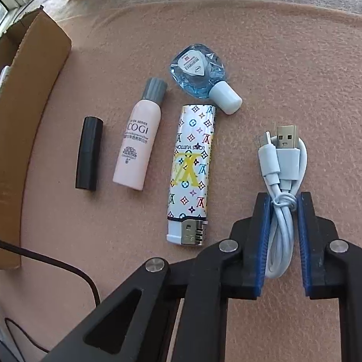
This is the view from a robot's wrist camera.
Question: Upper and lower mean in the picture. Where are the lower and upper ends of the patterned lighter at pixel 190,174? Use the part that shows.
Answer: 184,245 and 201,103

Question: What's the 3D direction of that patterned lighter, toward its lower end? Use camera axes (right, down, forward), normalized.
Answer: (-0.13, 0.99, -0.06)

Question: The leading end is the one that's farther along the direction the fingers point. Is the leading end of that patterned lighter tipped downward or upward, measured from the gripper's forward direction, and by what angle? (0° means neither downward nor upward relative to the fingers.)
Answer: Upward by 59°

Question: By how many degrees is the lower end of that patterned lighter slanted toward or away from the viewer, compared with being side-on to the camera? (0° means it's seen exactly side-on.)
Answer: Toward the viewer by 6°

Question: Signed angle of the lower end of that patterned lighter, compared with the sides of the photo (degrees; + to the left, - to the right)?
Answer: 7

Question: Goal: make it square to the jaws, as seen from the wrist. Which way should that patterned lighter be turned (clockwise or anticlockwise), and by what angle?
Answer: Turn it anticlockwise by 4°

